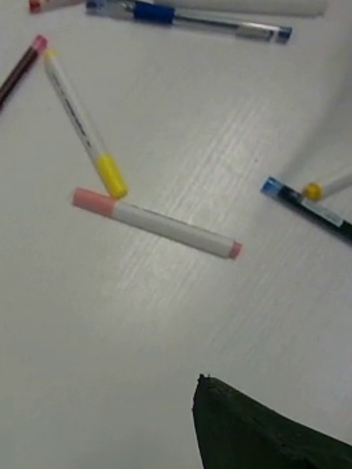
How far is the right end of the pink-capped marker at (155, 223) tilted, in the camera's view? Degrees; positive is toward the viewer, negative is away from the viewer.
3
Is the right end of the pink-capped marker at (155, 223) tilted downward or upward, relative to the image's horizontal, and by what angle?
downward by 19 deg
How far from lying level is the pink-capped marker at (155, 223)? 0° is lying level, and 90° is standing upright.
0 deg
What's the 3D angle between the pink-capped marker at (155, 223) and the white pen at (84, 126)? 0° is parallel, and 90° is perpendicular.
42 deg
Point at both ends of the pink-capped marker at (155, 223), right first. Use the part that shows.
(239, 253) and (73, 194)
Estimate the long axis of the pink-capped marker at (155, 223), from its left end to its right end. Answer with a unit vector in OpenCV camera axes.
x=0.94, y=0.35, z=0.00
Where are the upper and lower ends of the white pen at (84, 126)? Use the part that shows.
(43, 51) and (121, 196)
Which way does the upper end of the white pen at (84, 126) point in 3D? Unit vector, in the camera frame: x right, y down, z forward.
x=-0.47, y=-0.86, z=0.20
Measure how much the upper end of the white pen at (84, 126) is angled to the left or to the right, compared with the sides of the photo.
to the left by 28 deg
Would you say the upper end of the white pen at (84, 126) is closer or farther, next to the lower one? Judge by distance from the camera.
farther
